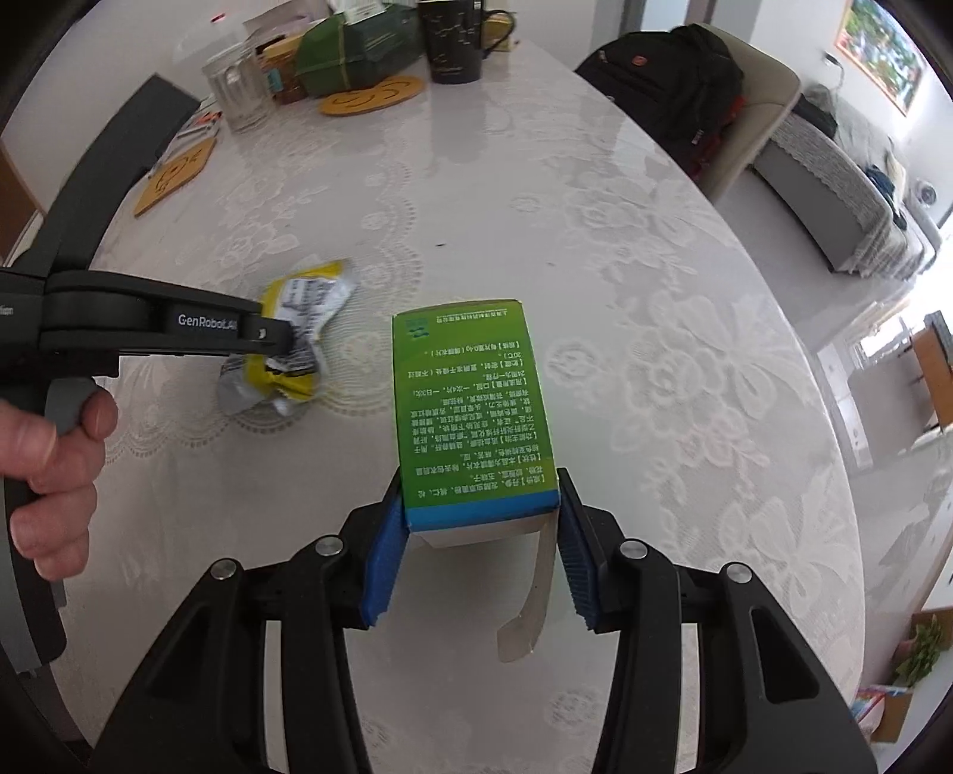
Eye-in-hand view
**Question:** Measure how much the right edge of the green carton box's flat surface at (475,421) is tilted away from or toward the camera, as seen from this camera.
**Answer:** 0°

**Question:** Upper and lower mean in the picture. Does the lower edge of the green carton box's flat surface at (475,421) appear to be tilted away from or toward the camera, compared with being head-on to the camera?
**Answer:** toward the camera

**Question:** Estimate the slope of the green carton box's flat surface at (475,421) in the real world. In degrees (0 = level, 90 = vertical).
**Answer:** 3°

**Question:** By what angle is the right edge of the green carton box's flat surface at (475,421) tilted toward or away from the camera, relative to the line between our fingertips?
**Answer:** 1° away from the camera

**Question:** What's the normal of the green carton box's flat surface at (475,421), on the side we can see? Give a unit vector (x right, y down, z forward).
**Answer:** (0.01, -0.38, -0.93)

